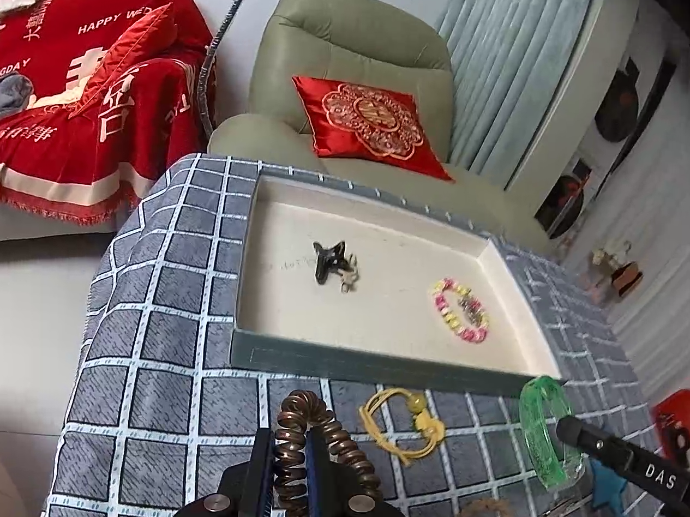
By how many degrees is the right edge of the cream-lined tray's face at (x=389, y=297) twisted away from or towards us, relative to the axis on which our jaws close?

13° away

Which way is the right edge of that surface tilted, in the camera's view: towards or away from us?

away

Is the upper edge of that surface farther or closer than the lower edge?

farther

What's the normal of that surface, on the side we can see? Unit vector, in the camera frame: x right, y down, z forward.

x=0.34, y=-0.76, z=-0.55

